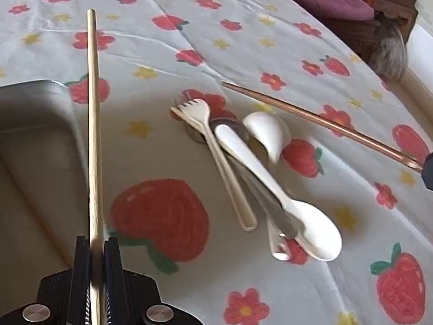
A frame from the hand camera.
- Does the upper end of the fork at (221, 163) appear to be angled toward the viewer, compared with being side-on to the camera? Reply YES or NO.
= NO
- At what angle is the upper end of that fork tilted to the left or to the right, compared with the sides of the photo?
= left by 25°
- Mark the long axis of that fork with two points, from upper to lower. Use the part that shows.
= (187, 96) and (251, 230)
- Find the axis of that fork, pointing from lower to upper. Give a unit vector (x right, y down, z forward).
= (-0.42, -0.88, 0.23)
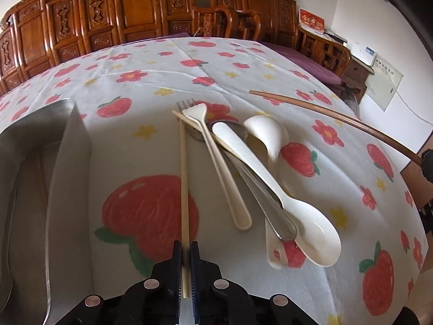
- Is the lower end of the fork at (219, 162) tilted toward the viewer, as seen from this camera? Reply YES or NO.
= YES
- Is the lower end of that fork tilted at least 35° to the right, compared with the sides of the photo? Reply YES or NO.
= NO
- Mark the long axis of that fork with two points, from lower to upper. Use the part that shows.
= (245, 230) and (189, 97)
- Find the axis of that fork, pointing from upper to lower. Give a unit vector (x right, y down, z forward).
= (0.36, 0.86, -0.37)
